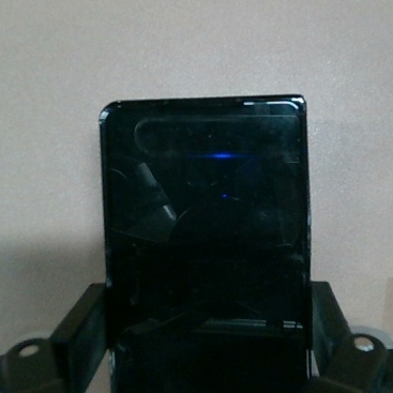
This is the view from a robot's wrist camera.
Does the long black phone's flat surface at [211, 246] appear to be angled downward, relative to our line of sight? Yes.
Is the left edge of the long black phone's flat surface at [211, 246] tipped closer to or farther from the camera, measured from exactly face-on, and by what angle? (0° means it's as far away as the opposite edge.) Farther from the camera by 4°.
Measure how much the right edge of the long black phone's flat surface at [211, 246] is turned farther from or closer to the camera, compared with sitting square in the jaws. Closer to the camera by 1°.
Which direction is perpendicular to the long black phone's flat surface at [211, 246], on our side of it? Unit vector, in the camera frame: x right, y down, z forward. x=-0.11, y=0.12, z=-0.99
